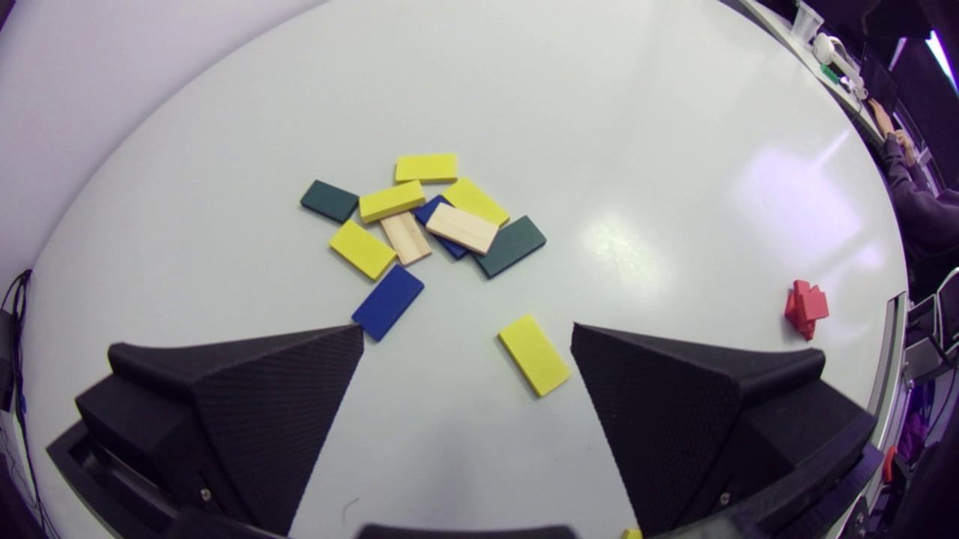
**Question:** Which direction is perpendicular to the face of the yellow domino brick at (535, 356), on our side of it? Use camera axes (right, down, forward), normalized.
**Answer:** (0.02, -0.39, -0.92)

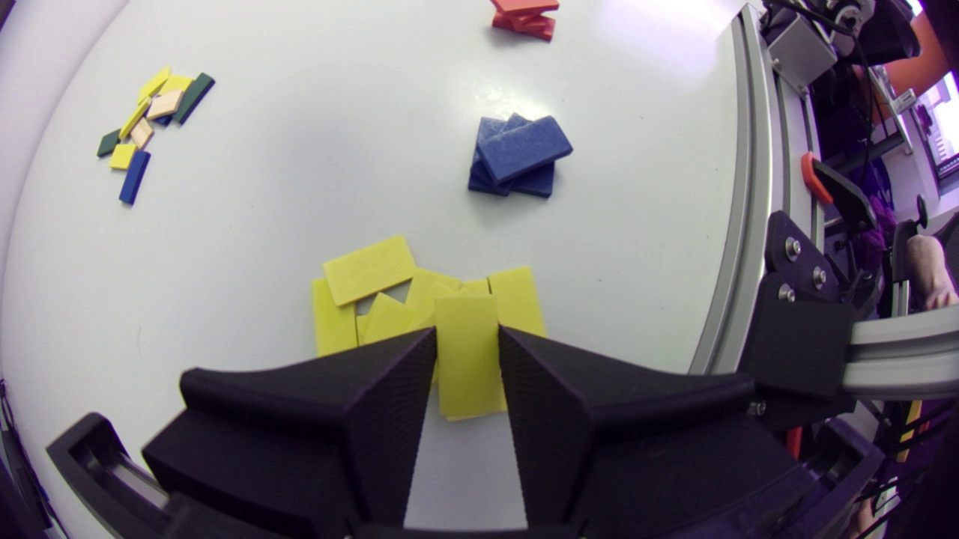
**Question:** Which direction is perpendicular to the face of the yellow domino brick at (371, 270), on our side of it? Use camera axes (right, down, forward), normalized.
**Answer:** (0.13, -0.14, -0.98)

